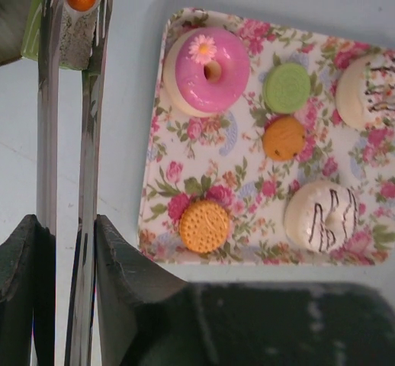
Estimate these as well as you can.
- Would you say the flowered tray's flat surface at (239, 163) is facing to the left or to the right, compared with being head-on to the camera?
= To the right.
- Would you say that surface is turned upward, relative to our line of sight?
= No.
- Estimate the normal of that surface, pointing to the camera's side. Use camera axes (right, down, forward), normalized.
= (0.53, 0.16, -0.83)
